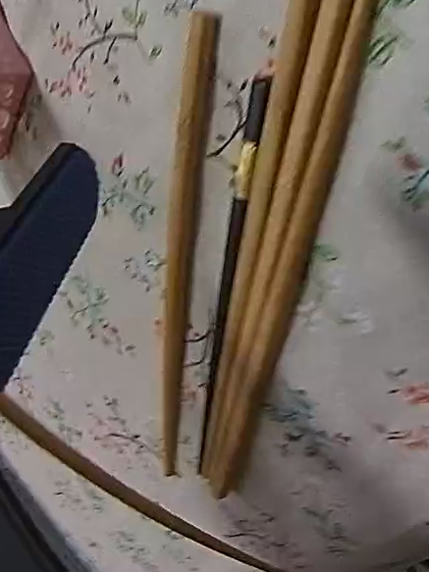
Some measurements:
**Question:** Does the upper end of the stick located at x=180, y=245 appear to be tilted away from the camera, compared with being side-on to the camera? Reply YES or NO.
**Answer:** NO

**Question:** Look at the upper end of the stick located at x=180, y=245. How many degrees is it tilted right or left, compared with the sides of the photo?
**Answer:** 4 degrees right

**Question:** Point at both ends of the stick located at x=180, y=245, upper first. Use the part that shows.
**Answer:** x=205, y=12 and x=170, y=475

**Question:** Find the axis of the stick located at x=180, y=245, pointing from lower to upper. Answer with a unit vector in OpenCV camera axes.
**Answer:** x=0.10, y=-0.82, z=-0.57

